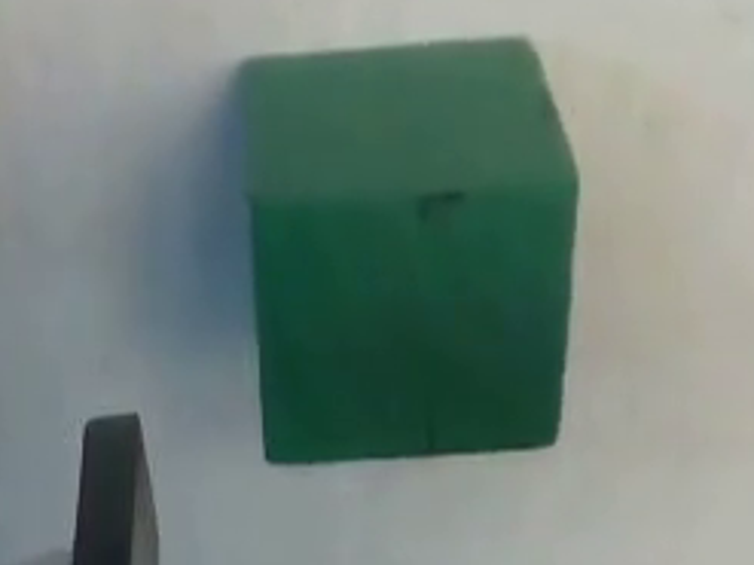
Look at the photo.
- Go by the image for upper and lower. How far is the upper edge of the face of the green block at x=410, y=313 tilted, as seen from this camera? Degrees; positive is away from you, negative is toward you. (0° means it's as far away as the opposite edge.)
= -30
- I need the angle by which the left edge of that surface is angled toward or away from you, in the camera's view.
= toward me by 5 degrees
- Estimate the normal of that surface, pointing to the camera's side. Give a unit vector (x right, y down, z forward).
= [0.06, 0.49, -0.87]
